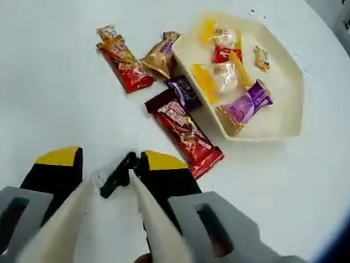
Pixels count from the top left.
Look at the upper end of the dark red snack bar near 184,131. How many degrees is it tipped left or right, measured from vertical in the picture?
36° left
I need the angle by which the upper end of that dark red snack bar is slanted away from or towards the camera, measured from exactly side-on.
3° away
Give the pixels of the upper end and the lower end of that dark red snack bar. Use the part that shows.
156,94 and 210,168
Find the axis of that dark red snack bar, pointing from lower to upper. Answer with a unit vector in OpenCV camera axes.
[-0.59, -0.80, 0.08]
